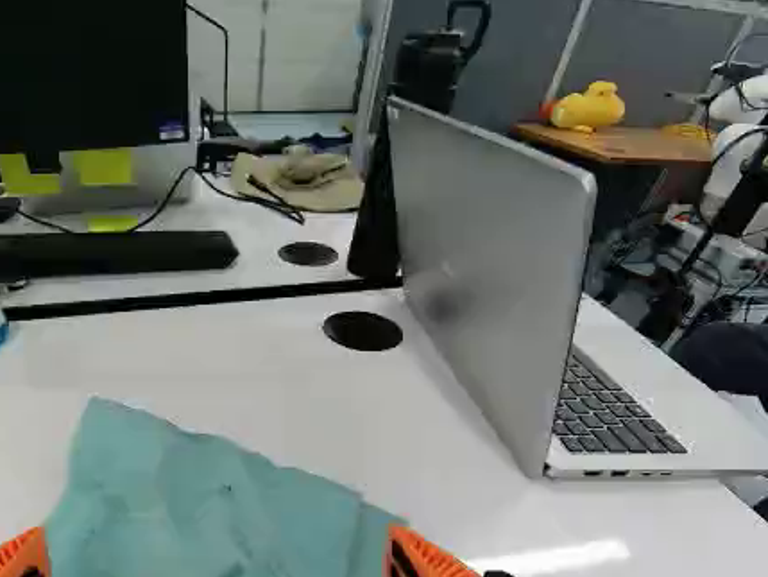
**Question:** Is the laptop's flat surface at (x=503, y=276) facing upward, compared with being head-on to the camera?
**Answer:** No

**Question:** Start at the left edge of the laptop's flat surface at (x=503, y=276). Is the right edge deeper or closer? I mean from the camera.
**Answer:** Closer

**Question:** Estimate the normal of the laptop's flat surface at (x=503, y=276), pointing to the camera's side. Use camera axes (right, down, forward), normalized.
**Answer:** x=-0.94, y=0.29, z=-0.20

